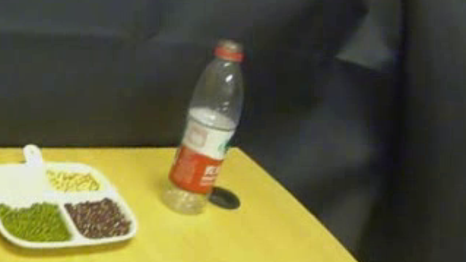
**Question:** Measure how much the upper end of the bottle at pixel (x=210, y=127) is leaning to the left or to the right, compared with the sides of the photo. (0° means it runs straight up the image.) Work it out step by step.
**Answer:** Ends: upper (x=232, y=41); lower (x=178, y=211)
Result: Right by 17°

